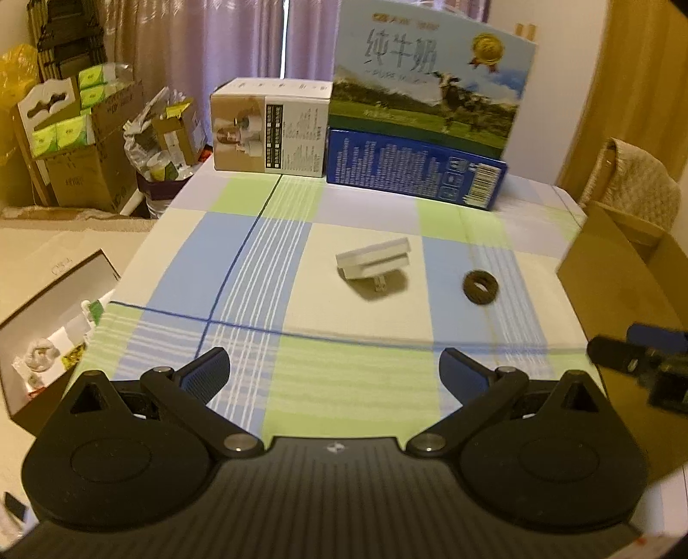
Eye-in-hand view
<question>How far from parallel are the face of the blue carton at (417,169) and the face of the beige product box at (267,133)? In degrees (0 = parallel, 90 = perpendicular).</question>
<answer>4 deg.</answer>
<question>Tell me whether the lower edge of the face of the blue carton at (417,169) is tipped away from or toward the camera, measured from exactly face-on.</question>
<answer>Away.</answer>
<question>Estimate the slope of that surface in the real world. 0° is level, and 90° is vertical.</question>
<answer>87 deg.</answer>
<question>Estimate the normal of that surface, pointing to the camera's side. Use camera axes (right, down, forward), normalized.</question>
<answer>(-0.08, 0.69, -0.72)</answer>
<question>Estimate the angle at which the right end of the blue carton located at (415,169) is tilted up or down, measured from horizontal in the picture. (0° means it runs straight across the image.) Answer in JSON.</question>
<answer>{"direction": "down", "degrees": 13}</answer>
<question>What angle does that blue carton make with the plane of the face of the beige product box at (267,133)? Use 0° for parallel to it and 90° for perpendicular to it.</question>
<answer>4 deg.</answer>
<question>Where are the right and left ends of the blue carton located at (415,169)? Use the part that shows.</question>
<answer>(502,192) and (326,153)</answer>
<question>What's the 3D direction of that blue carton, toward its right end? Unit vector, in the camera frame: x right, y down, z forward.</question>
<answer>(0.99, 0.16, 0.05)</answer>
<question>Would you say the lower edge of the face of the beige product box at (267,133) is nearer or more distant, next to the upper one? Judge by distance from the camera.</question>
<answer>More distant.</answer>
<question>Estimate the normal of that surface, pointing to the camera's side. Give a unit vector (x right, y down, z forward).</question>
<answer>(-0.02, 0.71, -0.70)</answer>
